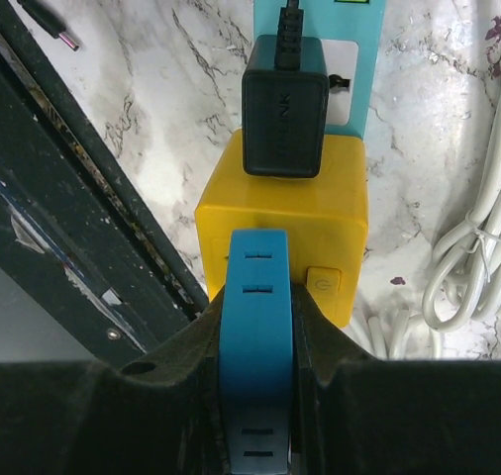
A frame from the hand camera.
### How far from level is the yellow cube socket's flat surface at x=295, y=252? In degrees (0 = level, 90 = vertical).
1°

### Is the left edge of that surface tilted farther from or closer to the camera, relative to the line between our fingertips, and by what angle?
Farther by 7°

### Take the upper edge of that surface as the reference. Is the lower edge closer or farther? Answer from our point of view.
Farther

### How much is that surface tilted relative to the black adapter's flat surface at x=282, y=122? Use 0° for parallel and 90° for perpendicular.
1°

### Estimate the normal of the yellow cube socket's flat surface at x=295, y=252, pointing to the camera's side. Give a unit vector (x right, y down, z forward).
x=-0.18, y=0.61, z=-0.77

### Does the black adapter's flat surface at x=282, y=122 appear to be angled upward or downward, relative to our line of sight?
Down

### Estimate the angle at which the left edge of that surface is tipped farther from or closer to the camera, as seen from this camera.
Farther by 7°

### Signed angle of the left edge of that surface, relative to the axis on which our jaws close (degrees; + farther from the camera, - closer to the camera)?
6

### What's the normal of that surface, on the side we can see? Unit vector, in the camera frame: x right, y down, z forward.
x=-0.17, y=0.61, z=-0.77

